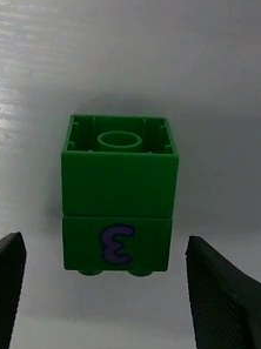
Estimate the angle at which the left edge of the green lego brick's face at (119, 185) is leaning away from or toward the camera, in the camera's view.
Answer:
0°
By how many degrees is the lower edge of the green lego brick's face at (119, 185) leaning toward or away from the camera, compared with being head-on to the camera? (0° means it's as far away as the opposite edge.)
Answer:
away by 27°
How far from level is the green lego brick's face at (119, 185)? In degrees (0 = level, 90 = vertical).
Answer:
0°
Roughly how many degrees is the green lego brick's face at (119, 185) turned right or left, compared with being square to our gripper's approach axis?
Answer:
right by 1°
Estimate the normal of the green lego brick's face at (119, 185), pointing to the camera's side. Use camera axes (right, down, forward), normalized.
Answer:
x=0.02, y=0.43, z=-0.90
